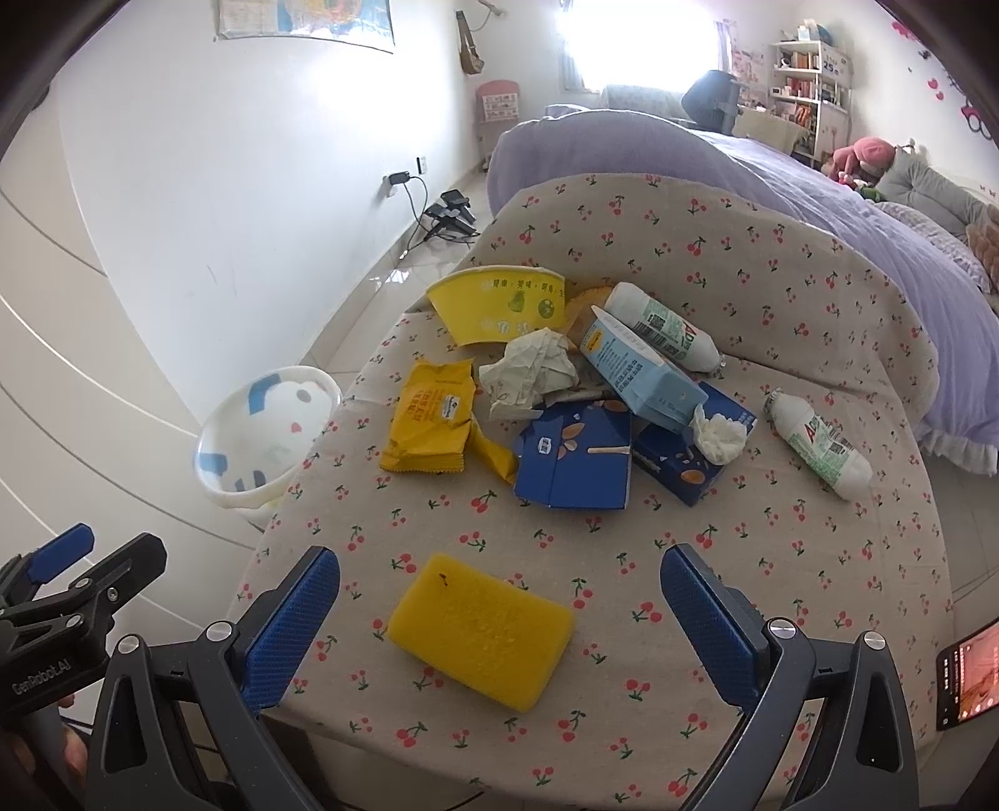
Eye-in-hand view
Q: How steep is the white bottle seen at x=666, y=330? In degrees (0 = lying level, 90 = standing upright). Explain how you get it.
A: Ends: right x=717, y=372; left x=612, y=291
Axis, left to right (right, down, forward): [0.85, 0.52, 0.04]
Up: [-0.10, -0.70, -0.71]
Result: 28°
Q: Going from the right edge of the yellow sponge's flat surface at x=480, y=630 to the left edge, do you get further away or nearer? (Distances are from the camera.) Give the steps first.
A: Normal (right, down, forward): [-0.11, -0.67, -0.73]
Result: further away
